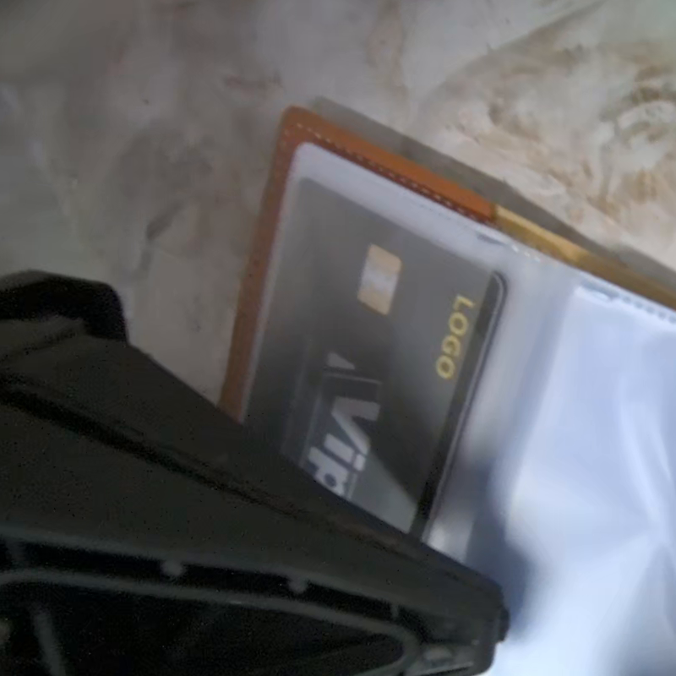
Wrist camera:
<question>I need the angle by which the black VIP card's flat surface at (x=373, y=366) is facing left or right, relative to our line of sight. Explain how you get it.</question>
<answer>Normal (right, down, forward): x=-0.74, y=-0.07, z=-0.67
Result: Left by 45°</answer>
